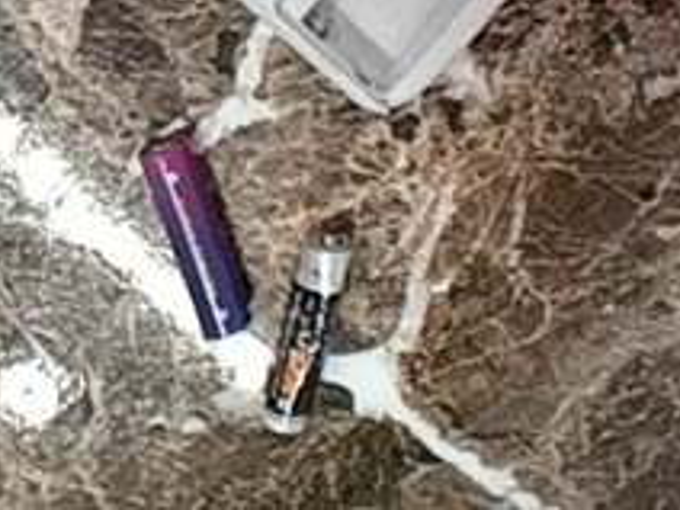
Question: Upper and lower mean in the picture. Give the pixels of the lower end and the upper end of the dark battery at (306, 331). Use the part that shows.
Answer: (277, 432) and (331, 230)

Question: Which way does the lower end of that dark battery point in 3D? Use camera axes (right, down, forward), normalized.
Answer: [-0.18, 0.91, 0.38]

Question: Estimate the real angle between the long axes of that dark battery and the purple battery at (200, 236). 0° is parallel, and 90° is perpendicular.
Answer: 31°.

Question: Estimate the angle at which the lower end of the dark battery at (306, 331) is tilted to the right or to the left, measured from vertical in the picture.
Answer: To the left by 15°.

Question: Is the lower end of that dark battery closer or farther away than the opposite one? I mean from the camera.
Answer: Farther away.

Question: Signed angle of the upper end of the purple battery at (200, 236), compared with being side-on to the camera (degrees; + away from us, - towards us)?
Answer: -20

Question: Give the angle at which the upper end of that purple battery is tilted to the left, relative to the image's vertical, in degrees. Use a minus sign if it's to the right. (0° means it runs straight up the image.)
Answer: 22

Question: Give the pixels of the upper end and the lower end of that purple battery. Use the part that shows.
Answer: (162, 142) and (236, 331)

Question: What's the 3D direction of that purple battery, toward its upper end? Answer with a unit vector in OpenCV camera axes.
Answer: [-0.34, -0.85, -0.40]

